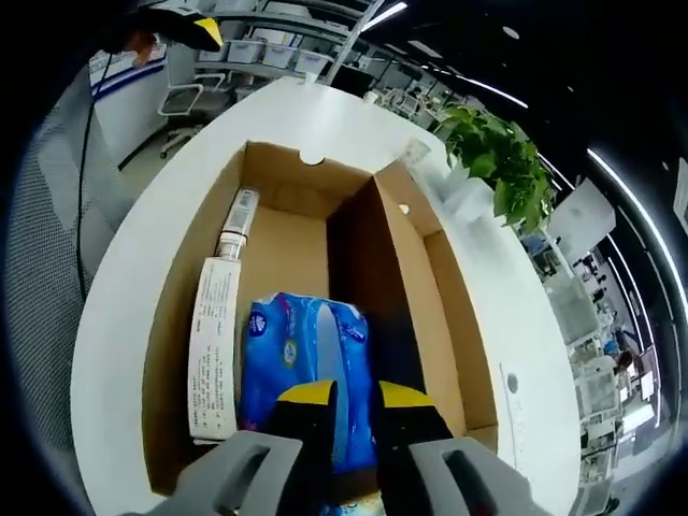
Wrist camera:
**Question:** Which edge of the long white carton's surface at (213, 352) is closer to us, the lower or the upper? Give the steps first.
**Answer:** Normal (right, down, forward): x=0.42, y=-0.59, z=-0.69
Result: the lower edge

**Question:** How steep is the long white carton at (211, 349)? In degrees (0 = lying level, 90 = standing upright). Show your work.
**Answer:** Ends: lower (212, 440); upper (224, 258)
Axis, upper to lower (right, down, forward): x=0.12, y=0.79, z=-0.60
Up: x=0.40, y=-0.59, z=-0.70
Result: 0 degrees

